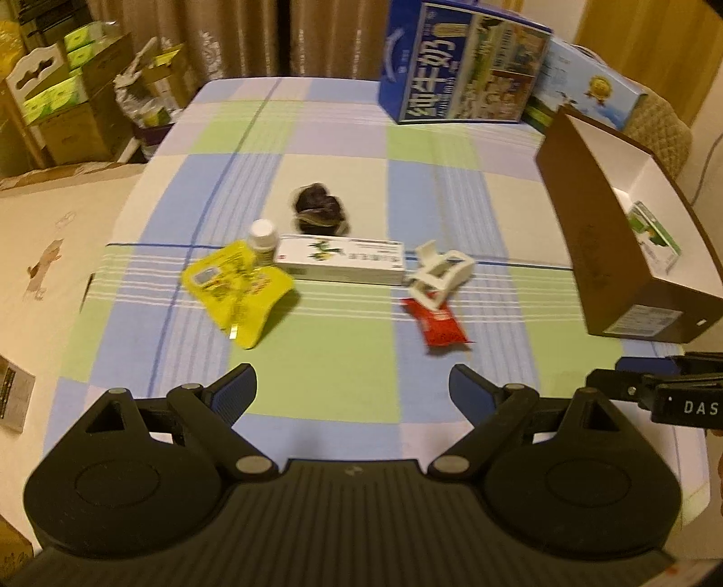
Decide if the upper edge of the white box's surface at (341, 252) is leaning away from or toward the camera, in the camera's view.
Away.
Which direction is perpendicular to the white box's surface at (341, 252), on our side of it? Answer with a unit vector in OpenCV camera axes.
x=0.11, y=-0.53, z=-0.84
